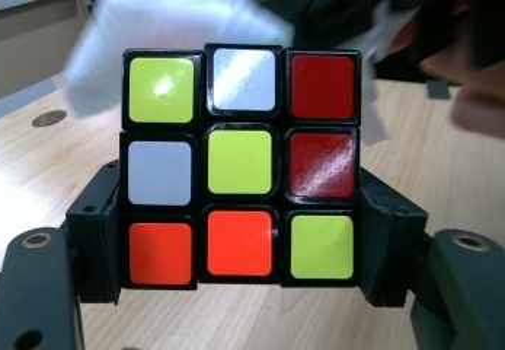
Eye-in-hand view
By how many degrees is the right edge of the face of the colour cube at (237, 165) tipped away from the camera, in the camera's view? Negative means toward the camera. 6
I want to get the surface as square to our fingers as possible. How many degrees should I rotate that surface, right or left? turn it 1° right
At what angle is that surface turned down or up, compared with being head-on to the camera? 1° down
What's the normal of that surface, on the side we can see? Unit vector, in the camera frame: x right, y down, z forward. x=0.16, y=0.04, z=-0.99
